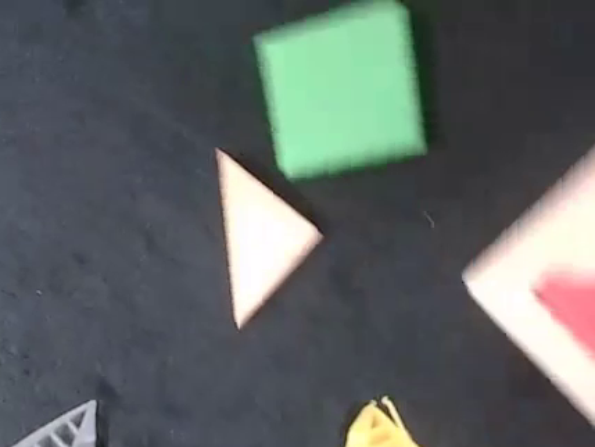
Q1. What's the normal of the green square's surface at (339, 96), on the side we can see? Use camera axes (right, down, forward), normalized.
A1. [-0.07, 0.02, -1.00]

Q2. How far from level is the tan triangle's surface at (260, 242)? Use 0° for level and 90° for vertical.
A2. 6 degrees

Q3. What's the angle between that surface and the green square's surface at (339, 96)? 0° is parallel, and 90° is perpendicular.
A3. 7 degrees

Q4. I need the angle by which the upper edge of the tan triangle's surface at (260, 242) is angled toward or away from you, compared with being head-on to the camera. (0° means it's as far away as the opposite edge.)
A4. toward by 4 degrees

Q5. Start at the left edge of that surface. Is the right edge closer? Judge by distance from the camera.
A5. yep

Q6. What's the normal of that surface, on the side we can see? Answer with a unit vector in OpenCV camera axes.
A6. [-0.19, 0.03, -0.98]

